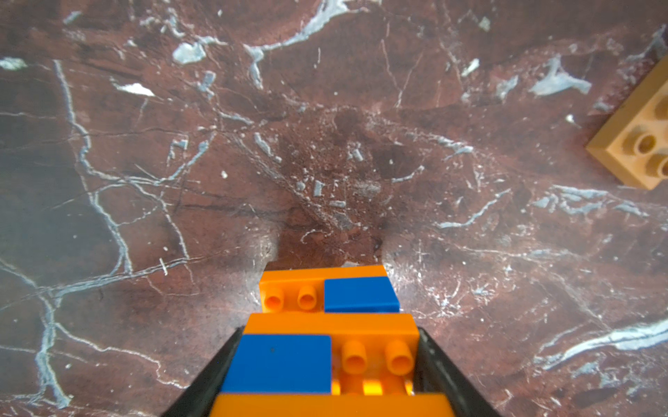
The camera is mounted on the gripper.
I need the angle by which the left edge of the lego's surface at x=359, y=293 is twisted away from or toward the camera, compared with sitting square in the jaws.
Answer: 2° away
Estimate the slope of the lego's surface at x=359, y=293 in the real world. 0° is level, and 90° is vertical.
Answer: 83°
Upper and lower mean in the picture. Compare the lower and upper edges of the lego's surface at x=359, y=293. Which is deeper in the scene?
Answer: upper
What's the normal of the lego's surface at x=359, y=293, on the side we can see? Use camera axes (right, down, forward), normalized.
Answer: x=-0.02, y=-0.91, z=-0.42
